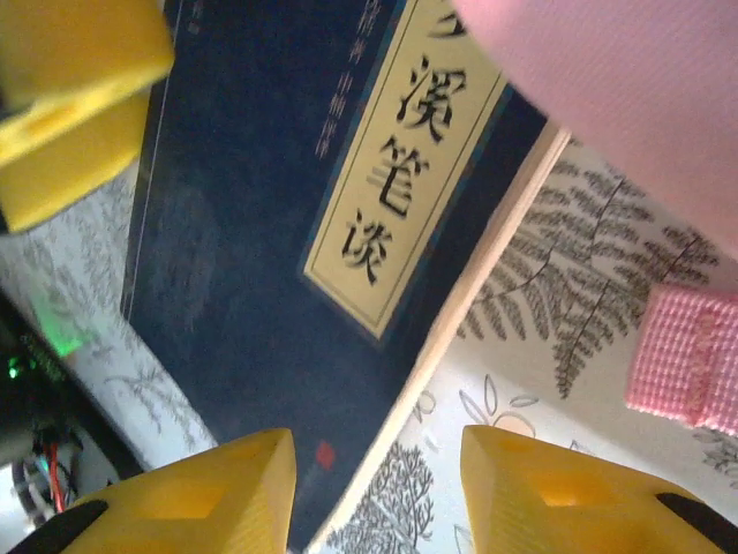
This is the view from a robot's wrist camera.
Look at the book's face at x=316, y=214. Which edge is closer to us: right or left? the right edge
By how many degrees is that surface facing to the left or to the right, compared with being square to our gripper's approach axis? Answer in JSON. {"direction": "left", "degrees": 36}
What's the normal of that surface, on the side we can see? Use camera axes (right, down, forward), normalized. x=-0.59, y=0.18, z=-0.79
